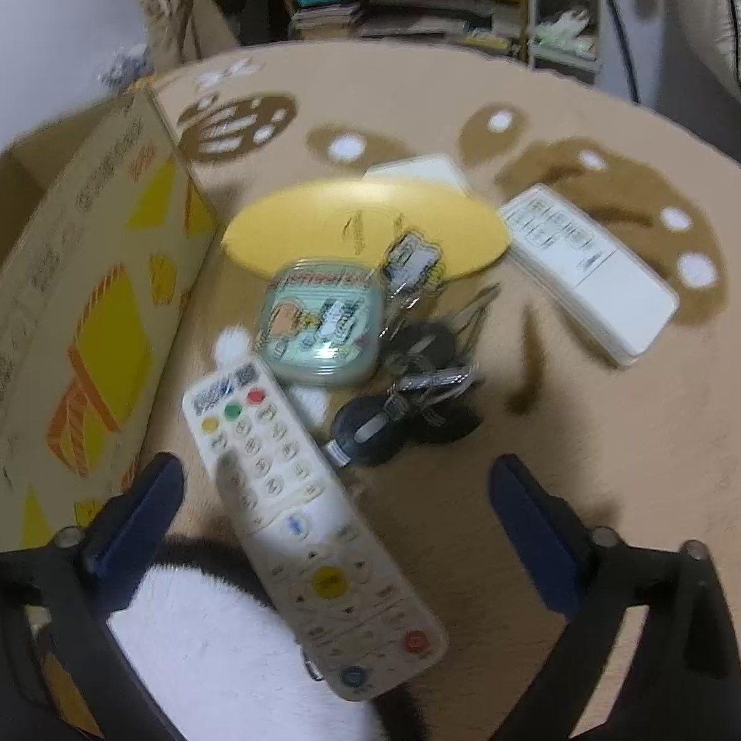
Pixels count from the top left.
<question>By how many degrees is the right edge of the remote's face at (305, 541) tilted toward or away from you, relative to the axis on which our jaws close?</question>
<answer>toward by 12°</answer>
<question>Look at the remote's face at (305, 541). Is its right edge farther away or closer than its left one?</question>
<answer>closer</answer>
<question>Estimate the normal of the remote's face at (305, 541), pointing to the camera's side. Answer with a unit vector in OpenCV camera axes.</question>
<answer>(-0.12, -0.50, -0.86)</answer>
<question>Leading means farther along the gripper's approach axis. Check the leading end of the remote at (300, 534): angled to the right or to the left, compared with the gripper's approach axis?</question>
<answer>left</answer>
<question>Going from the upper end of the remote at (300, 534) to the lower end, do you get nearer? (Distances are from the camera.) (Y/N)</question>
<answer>Y</answer>
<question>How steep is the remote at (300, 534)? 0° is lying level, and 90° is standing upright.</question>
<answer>6°</answer>
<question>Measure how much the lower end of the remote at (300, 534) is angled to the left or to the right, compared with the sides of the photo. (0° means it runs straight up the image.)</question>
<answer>right by 30°</answer>
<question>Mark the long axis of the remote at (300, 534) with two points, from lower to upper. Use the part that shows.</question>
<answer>(399, 685) and (218, 370)</answer>
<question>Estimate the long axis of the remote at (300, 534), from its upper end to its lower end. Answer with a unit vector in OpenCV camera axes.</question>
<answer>(0.55, 0.69, -0.48)</answer>
